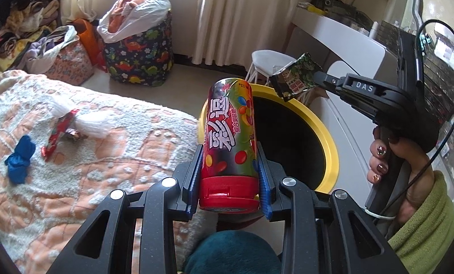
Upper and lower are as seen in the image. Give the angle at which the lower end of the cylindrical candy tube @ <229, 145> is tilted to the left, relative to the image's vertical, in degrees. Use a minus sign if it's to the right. 2
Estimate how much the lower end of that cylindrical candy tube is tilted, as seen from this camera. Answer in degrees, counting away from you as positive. -25
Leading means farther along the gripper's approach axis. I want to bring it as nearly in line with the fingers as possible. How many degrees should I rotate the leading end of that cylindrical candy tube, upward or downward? Turn it down by 41°
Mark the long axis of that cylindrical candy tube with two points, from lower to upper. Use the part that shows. <227, 213> and <231, 77>
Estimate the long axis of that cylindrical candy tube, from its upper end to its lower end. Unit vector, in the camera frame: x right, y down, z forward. x=-0.03, y=0.91, z=-0.41
